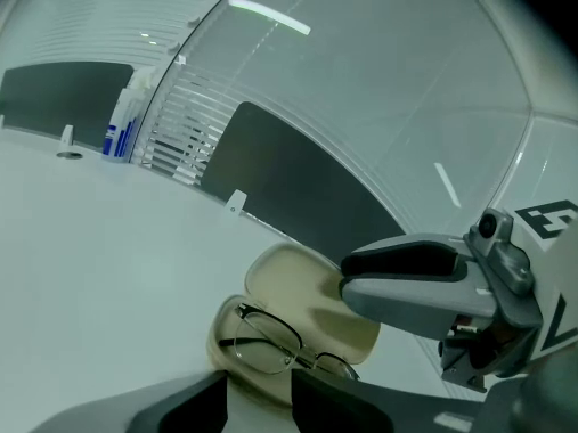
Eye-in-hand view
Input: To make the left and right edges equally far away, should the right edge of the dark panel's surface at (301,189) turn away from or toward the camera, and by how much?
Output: Turn it toward the camera by 14°.
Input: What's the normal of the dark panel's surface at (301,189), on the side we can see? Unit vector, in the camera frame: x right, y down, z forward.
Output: (0.18, 0.26, -0.95)
